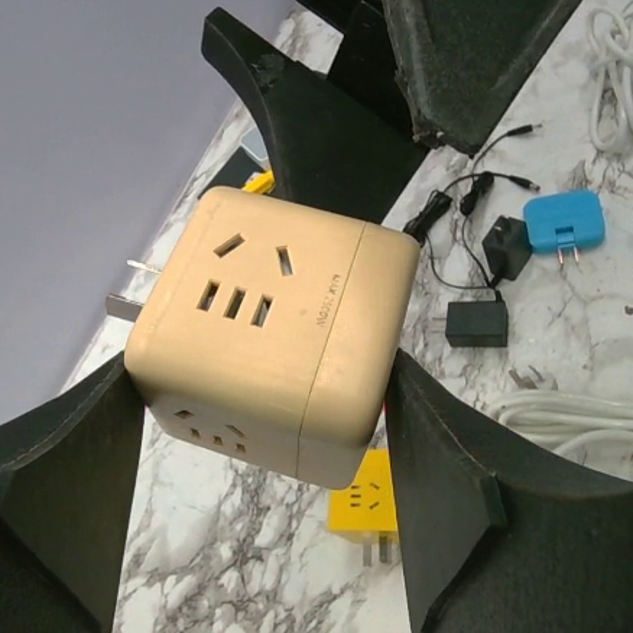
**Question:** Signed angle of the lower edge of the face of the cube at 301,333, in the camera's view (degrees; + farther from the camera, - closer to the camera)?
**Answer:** -24

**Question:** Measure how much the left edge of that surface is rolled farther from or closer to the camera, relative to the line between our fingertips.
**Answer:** farther by 2°

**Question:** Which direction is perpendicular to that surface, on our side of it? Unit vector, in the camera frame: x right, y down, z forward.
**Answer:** (0.00, -0.43, -0.90)

